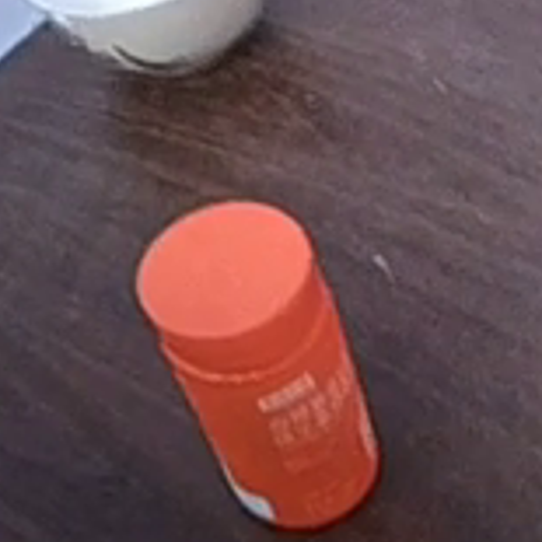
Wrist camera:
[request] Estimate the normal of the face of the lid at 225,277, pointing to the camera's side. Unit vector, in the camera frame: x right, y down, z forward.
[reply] (-0.27, -0.63, -0.73)
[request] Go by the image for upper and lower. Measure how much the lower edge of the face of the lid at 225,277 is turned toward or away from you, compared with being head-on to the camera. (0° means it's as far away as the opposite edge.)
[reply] Toward by 41 degrees.
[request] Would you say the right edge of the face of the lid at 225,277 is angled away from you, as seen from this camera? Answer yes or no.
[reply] No.
